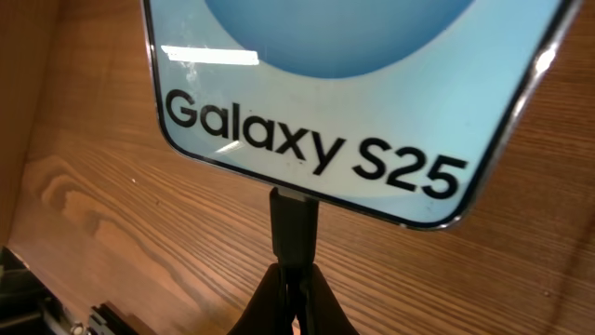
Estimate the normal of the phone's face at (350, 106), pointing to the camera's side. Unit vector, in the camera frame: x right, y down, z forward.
(-0.36, 0.37, -0.86)
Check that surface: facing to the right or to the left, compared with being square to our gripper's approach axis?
to the left
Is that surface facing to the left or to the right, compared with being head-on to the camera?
to the left
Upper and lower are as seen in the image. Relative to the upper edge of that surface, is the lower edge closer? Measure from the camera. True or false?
false
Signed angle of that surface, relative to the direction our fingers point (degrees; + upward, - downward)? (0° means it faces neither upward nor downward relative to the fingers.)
1
